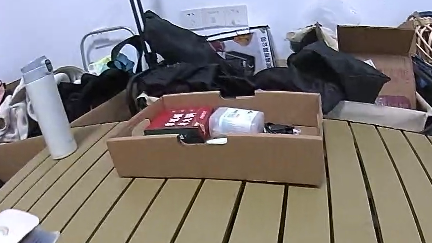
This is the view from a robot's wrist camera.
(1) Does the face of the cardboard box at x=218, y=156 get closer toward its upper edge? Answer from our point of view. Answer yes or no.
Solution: yes
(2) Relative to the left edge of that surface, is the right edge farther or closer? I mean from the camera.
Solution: closer
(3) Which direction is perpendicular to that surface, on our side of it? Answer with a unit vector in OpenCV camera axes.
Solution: x=-0.26, y=0.39, z=-0.88
